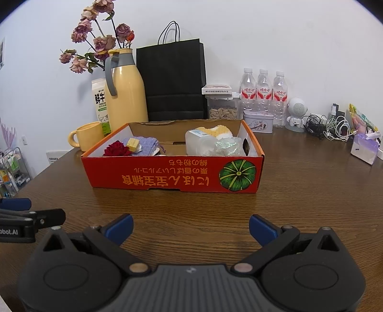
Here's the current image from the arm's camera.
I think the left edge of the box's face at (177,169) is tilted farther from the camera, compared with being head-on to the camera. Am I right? yes
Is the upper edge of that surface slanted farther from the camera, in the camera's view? no
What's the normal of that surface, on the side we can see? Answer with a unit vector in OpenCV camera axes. (-0.11, 0.48, -0.87)
